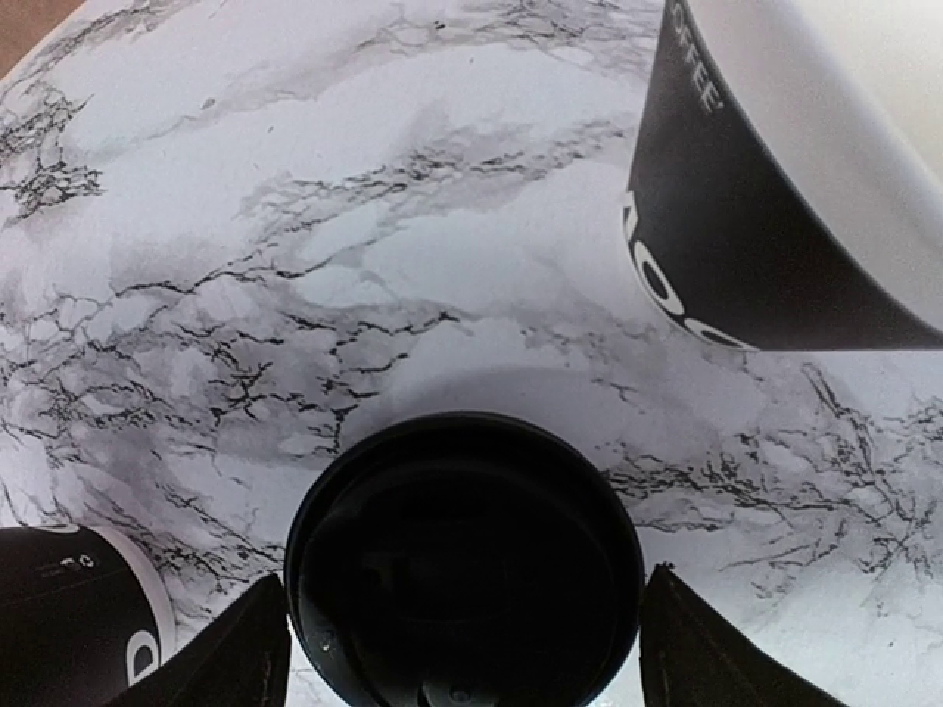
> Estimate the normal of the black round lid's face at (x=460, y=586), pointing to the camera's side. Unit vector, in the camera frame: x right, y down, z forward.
[-0.04, -0.09, -1.00]
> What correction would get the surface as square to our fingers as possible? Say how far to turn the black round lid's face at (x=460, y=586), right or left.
turn it 4 degrees right
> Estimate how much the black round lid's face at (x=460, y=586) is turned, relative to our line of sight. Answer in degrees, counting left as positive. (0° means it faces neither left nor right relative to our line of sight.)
4
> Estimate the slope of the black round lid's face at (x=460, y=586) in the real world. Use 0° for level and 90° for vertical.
2 degrees
